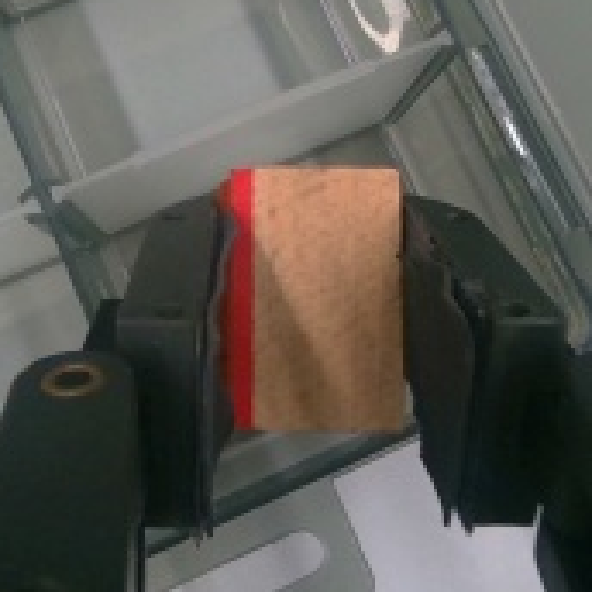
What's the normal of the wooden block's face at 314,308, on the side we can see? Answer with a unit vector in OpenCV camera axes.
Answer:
x=0.07, y=0.11, z=-0.99
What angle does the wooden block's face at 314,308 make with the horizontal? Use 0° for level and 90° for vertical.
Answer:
9 degrees
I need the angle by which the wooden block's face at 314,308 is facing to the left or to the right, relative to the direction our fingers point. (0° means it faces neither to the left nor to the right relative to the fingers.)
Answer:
0 degrees
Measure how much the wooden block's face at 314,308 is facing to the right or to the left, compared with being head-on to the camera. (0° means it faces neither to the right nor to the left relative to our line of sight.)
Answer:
5 degrees to the right
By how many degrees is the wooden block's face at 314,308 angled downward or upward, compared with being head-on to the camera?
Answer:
7 degrees downward
